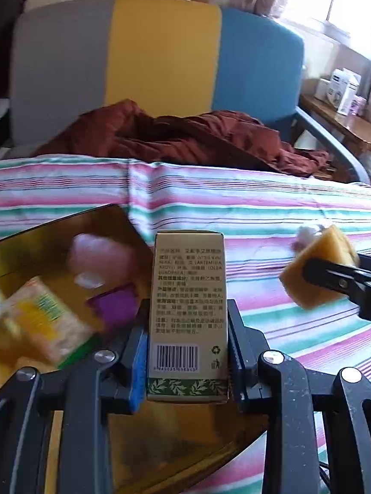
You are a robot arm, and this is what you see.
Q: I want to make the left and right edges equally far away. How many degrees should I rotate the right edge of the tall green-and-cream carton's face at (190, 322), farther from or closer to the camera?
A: turn it 1° closer to the camera
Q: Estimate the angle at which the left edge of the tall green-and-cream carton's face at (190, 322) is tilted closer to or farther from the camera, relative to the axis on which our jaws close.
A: 1° farther from the camera
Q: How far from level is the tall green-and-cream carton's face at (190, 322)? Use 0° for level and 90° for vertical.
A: 18°
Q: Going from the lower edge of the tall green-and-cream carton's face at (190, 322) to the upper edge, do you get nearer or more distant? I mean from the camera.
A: more distant
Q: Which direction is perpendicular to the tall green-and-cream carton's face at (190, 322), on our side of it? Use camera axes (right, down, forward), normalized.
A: (0.00, -0.42, -0.91)
